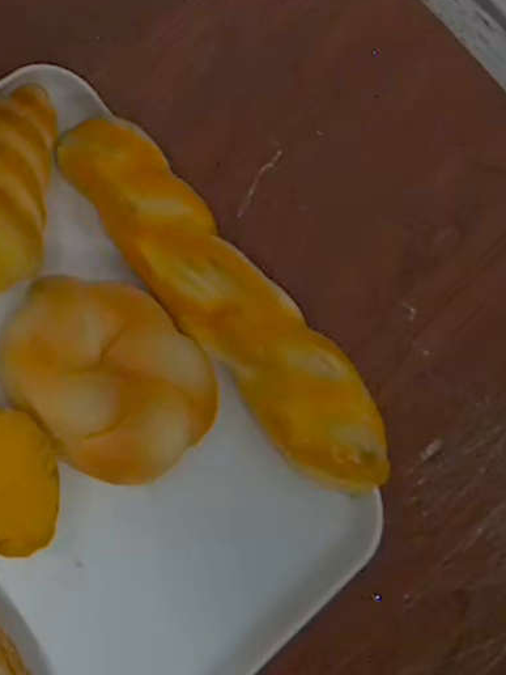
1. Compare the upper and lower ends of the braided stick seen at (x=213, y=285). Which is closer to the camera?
The upper end.
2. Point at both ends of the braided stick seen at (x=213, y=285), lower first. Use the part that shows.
(x=385, y=484) and (x=75, y=126)
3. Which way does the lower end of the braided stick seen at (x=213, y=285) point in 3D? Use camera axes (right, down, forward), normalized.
(0.58, 0.76, 0.31)
